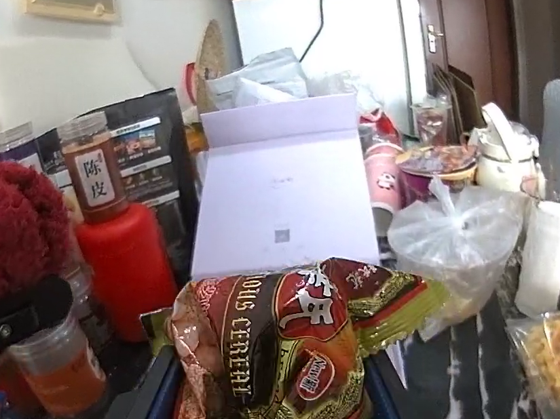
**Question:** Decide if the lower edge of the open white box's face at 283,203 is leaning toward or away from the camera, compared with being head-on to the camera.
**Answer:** toward

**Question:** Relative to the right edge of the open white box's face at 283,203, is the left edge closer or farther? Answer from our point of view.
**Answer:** farther

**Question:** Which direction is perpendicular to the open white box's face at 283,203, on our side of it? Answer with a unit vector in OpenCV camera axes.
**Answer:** (-0.17, -0.60, -0.78)

